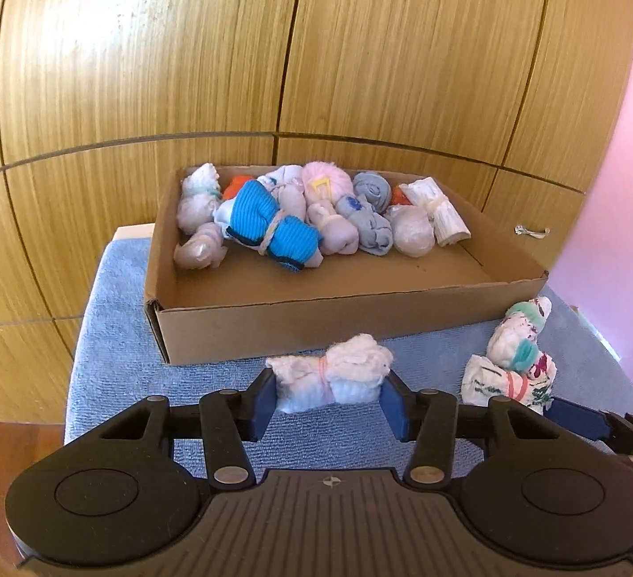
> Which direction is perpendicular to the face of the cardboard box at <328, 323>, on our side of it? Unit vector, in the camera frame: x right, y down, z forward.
[0.28, 0.66, -0.70]
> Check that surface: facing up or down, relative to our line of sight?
down
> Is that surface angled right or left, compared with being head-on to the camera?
right
